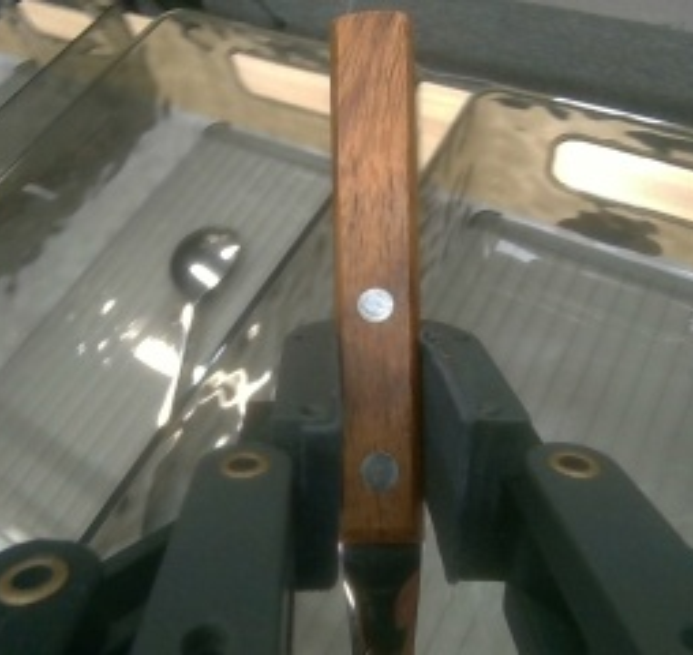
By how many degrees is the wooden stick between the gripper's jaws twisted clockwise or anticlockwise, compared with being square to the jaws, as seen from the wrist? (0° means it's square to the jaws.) 1° anticlockwise
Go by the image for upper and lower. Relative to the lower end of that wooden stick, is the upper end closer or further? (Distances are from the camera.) Further
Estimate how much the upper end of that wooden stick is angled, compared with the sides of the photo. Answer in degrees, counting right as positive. -1
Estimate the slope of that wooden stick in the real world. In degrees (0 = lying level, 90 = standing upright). 22°
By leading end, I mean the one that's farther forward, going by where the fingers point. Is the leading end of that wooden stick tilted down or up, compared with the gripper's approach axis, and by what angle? 65° up
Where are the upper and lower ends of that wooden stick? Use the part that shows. [373, 11] and [383, 542]
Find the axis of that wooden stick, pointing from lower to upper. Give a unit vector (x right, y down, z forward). x=-0.01, y=-0.99, z=0.13
